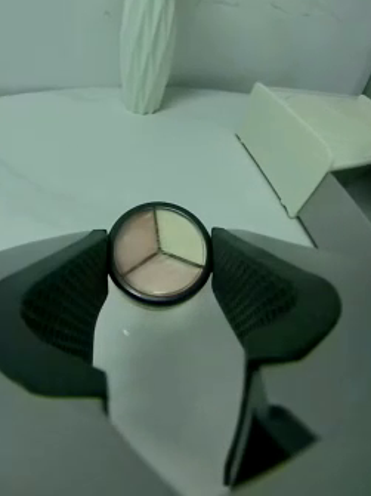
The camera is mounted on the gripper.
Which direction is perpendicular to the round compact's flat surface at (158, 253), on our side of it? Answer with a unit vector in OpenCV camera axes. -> x=0.12, y=-0.29, z=-0.95
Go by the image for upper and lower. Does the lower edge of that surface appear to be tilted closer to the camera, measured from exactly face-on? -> Yes
